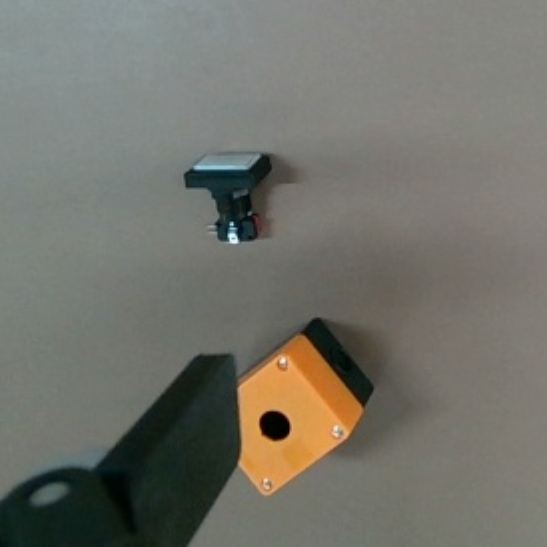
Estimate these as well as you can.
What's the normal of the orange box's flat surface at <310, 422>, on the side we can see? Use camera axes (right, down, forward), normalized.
[-0.38, 0.33, -0.86]
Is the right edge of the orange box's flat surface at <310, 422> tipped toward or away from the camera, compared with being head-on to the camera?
toward
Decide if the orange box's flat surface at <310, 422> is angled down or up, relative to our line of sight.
down
